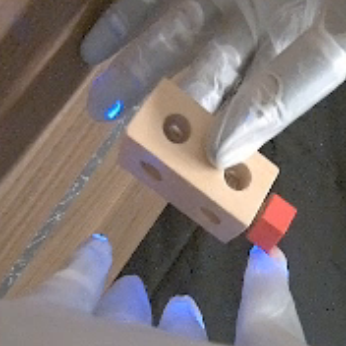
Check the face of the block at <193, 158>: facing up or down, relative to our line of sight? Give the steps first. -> Normal (right, down, forward): x=0.13, y=-0.35, z=-0.93
Result: up
